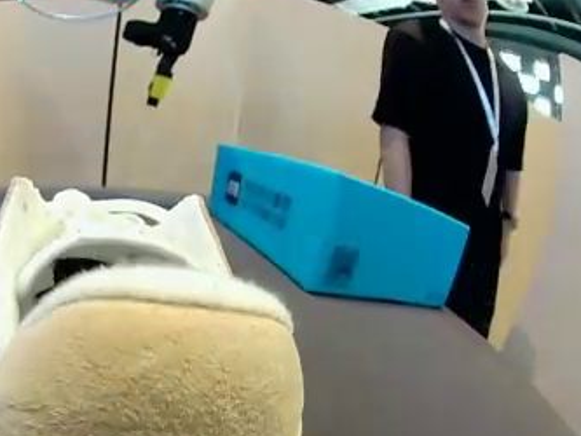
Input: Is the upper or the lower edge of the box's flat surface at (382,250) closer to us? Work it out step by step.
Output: Normal (right, down, forward): x=0.51, y=0.26, z=-0.82
Result: Upper
